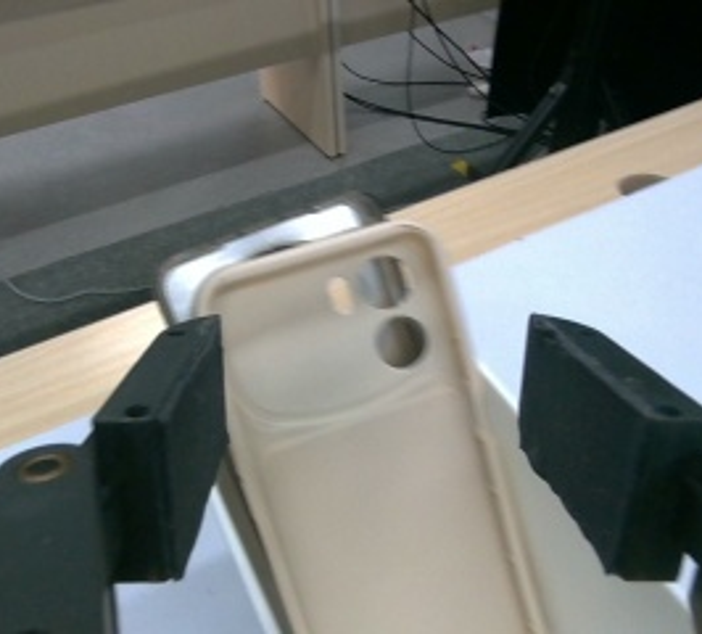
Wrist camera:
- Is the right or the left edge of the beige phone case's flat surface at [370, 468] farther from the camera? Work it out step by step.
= Normal (right, down, forward): (0.20, 0.00, -0.98)
Result: The right edge.
